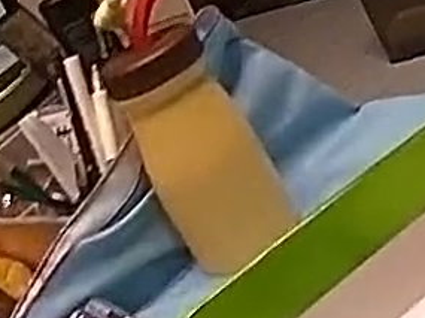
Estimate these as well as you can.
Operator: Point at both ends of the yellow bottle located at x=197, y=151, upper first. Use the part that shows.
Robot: x=142, y=41 and x=254, y=260
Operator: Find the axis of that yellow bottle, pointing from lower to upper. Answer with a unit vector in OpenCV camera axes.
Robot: [-0.44, -0.85, -0.30]
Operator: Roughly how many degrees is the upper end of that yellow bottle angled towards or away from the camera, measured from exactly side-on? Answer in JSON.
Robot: {"direction": "towards", "degrees": 17}
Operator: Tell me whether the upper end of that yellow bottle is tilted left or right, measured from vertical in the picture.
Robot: left
